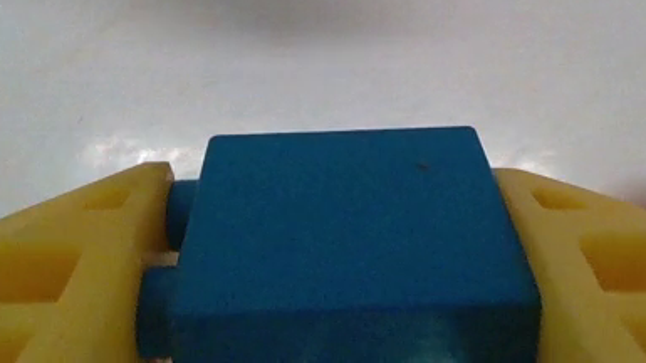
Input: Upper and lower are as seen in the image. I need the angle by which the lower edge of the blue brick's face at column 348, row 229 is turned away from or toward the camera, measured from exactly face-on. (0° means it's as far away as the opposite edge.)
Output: 49 degrees toward the camera.
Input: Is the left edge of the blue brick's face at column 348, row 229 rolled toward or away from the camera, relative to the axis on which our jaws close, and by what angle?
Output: 1 degree toward the camera.
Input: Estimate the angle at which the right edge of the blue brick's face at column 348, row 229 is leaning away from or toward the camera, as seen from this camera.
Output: 1 degree away from the camera.
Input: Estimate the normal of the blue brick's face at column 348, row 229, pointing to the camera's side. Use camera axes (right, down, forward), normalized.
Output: (0.00, -0.79, -0.61)
